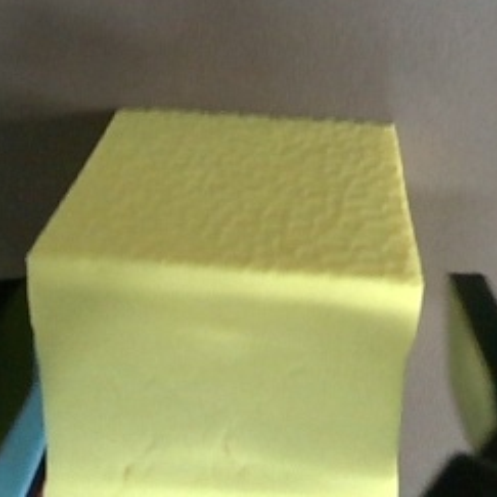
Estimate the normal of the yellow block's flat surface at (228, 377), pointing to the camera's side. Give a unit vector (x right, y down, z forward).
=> [-0.09, 0.50, -0.86]
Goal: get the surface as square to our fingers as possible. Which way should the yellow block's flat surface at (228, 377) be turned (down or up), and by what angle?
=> Turn it up by 6°.
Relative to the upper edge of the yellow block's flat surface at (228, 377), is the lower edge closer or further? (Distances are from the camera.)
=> Further.
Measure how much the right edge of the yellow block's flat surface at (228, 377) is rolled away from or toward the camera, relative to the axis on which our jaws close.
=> Toward by 3°.
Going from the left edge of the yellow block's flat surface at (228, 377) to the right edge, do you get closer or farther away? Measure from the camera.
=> Closer.
